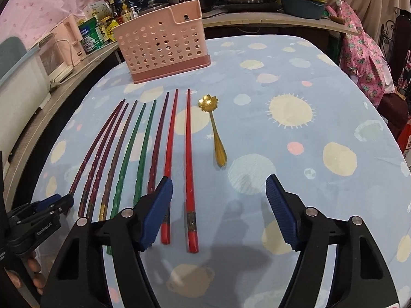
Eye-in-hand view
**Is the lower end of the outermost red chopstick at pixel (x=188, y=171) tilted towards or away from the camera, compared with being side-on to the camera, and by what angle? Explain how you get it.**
Ends: lower (x=194, y=253); upper (x=189, y=88)
Axis, upper to lower (right, down, forward): x=0.07, y=0.80, z=-0.59
Result: 40° towards

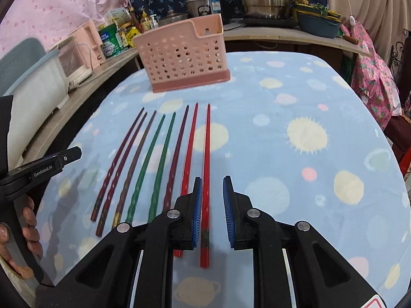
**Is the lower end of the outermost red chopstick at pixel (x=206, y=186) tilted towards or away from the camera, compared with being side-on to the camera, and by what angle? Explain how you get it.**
Ends: lower (x=204, y=268); upper (x=208, y=104)
Axis, upper to lower (right, down, forward): x=-0.03, y=0.79, z=-0.61
Result: 35° towards

